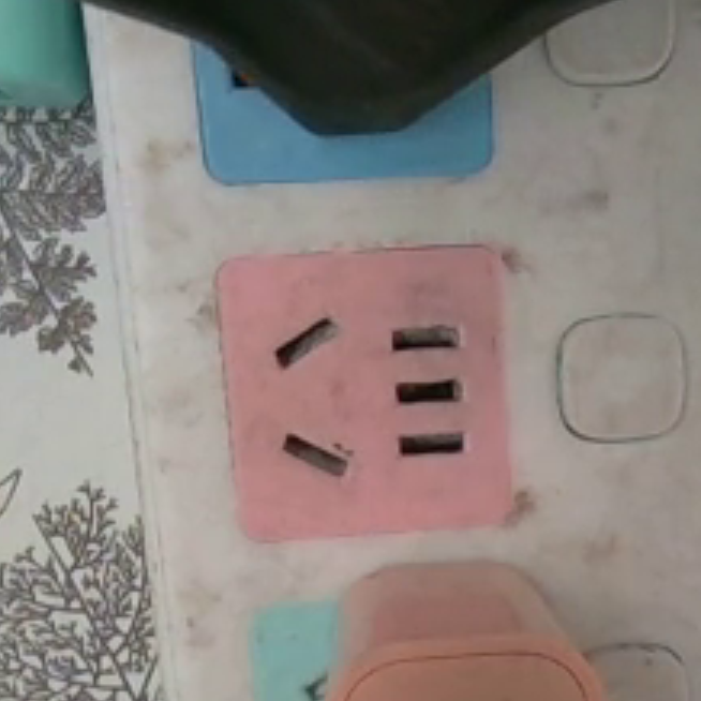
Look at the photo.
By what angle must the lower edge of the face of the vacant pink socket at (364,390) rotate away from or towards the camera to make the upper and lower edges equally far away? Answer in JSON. {"turn": "towards", "degrees": 3}
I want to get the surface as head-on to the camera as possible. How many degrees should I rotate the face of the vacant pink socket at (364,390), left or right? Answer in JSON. {"turn": "left", "degrees": 1}
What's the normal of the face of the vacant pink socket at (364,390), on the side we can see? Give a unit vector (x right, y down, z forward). x=0.01, y=0.02, z=-1.00
